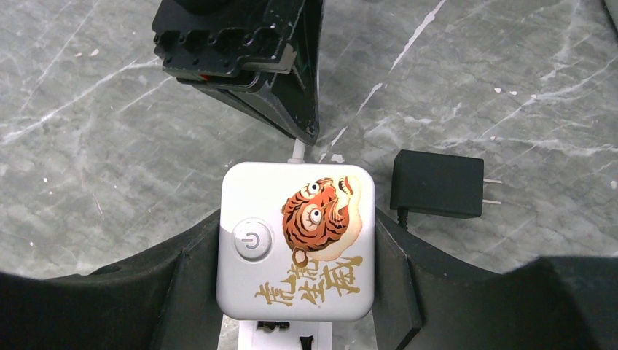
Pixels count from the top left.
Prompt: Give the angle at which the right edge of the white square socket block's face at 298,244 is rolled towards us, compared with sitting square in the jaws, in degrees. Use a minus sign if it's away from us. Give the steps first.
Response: Normal (right, down, forward): x=-0.02, y=-0.10, z=-0.99
Line between the fingertips: x=1.00, y=0.00, z=-0.02
Result: -1

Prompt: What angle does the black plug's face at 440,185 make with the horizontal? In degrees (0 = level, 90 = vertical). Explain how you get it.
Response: Normal (right, down, forward): x=-0.08, y=-0.18, z=-0.98
Up: x=-0.07, y=-0.20, z=-0.98
Result: 1°

